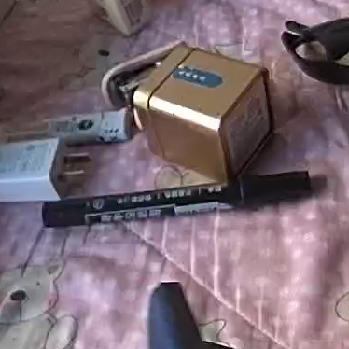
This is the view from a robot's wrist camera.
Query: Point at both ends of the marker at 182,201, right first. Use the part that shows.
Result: 322,182 and 41,217
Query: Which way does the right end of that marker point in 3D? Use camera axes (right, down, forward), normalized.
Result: x=0.98, y=-0.13, z=-0.15
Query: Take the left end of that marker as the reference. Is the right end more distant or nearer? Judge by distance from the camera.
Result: Nearer.
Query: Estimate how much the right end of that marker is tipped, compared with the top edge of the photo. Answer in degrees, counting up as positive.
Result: 7
